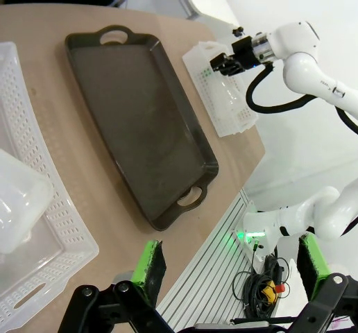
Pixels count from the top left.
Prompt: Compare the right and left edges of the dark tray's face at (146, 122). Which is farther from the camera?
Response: Right

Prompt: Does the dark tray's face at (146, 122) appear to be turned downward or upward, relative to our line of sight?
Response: Up

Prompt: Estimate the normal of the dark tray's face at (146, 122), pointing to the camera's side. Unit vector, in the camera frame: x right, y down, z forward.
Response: x=0.74, y=-0.27, z=-0.62

